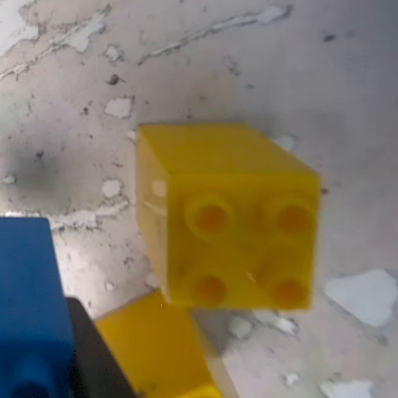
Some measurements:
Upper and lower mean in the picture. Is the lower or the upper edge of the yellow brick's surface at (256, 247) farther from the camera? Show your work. Normal (right, down, forward): (0.30, 0.36, -0.88)
Result: Lower
